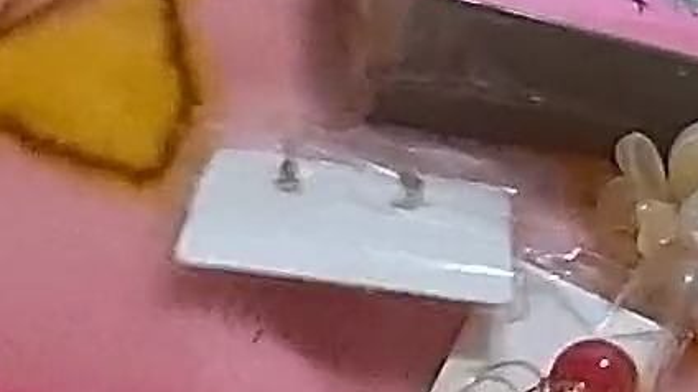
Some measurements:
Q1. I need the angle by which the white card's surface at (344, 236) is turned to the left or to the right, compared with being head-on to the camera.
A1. to the right by 7 degrees

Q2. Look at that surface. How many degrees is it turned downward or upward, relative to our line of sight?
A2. upward by 48 degrees

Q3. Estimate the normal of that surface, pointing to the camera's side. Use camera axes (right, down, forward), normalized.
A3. [0.08, -0.77, -0.63]

